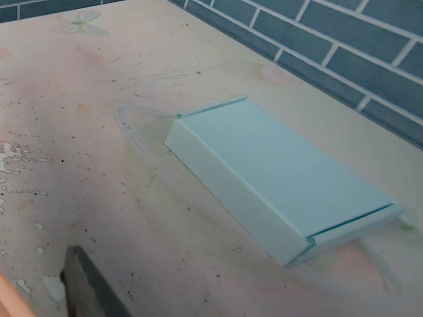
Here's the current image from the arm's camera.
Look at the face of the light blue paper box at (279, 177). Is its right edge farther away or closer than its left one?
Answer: Farther away
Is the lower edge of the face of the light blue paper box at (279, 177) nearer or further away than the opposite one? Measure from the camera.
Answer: Nearer
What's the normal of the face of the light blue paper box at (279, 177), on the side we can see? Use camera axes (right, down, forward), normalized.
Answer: x=0.33, y=-0.67, z=-0.67
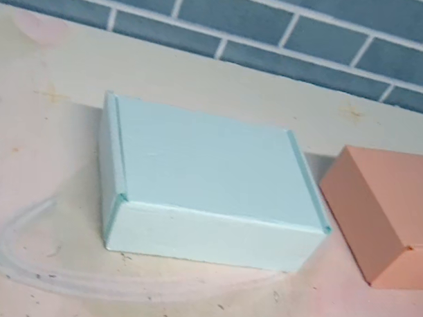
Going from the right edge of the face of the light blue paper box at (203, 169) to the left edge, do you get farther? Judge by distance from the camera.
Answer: No
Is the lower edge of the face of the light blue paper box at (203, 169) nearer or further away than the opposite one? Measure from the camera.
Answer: Nearer
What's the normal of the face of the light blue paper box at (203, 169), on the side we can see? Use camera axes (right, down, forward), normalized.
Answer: x=0.39, y=-0.73, z=-0.56
